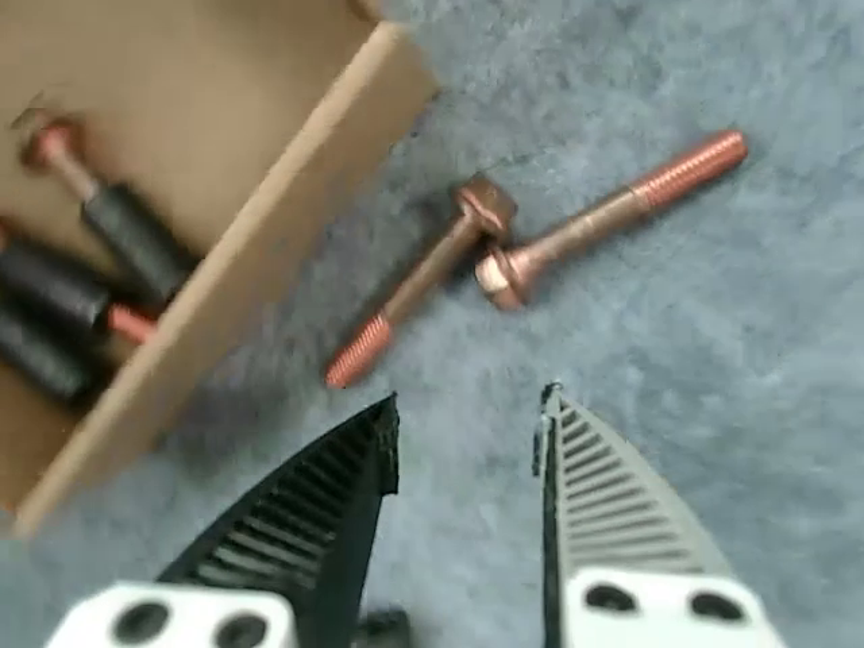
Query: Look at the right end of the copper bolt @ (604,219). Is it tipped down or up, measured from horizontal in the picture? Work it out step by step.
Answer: Ends: right (744,138); left (483,289)
Result: up
